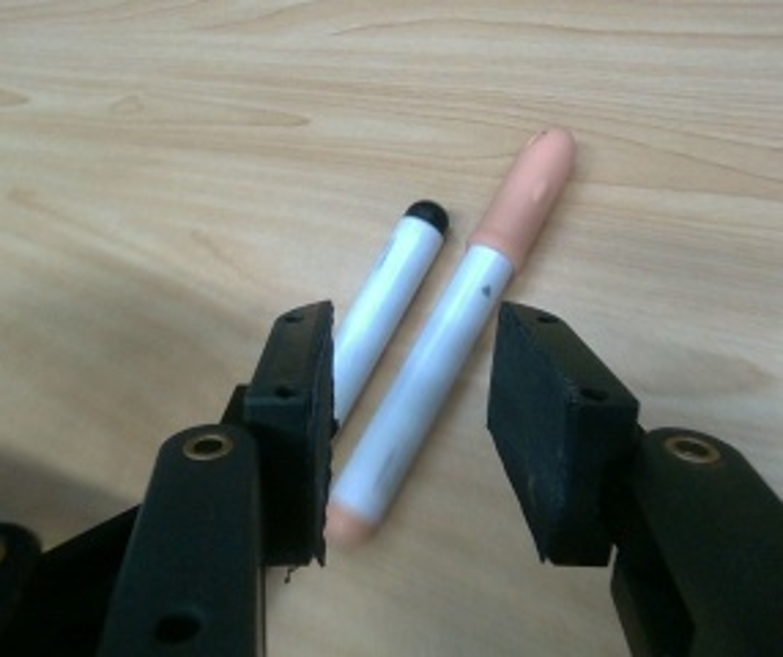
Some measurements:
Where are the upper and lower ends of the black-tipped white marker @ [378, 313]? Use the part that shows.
[431, 201] and [326, 423]
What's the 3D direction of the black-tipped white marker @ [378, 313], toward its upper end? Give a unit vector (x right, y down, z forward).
(0.41, -0.88, 0.22)
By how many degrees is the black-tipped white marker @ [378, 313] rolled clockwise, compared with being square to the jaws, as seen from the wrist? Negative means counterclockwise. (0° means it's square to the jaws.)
28
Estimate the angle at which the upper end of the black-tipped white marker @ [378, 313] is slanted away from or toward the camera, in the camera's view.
14° away from the camera
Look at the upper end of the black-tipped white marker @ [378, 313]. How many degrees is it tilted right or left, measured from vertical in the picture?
25° right
